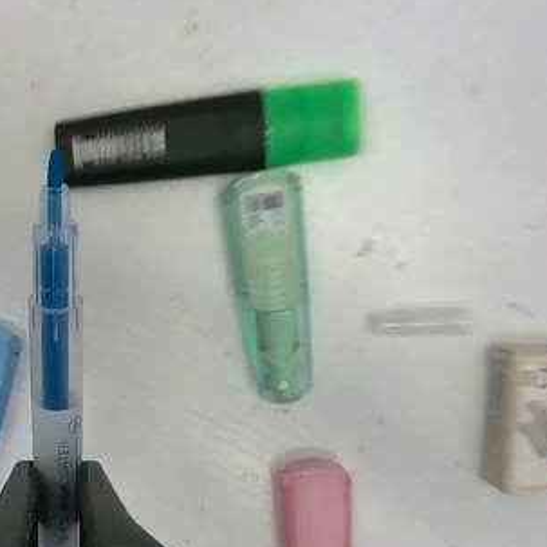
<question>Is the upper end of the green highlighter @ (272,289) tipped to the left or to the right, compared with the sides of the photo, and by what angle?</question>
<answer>to the left by 7 deg</answer>
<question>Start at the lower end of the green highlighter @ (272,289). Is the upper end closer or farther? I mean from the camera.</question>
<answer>closer</answer>
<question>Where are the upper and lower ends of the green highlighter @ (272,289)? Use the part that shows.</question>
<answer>(258,173) and (285,402)</answer>
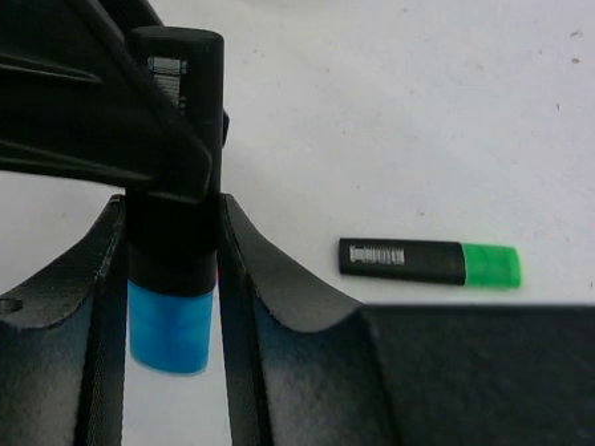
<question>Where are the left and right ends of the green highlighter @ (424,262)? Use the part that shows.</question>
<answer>(339,255) and (521,269)</answer>
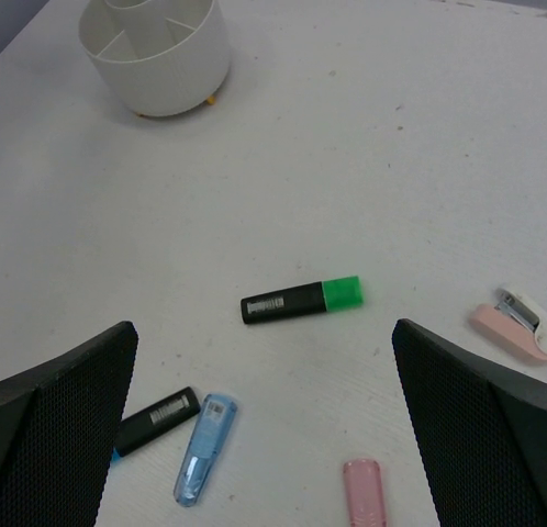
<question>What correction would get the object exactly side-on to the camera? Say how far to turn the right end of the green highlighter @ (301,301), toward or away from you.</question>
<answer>turn it away from me by 5 deg</answer>
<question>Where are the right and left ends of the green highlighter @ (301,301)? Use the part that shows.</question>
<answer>(361,290) and (241,312)</answer>
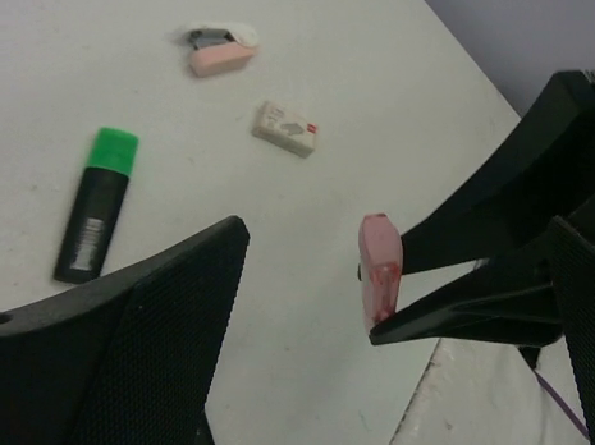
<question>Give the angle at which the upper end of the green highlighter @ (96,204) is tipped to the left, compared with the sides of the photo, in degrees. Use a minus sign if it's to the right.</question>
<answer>-16</answer>
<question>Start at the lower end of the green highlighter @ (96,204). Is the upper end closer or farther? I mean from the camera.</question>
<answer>farther</answer>
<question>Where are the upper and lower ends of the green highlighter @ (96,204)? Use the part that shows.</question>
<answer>(118,130) and (73,282)</answer>
